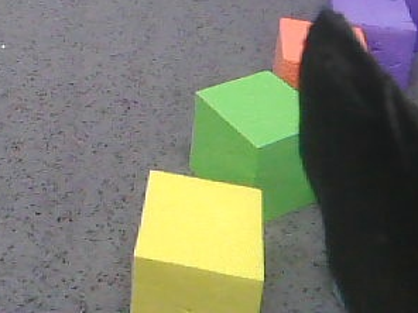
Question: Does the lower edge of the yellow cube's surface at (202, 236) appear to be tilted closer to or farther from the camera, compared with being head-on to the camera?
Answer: closer

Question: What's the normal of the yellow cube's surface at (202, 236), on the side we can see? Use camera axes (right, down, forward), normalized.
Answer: (0.11, -0.77, -0.63)

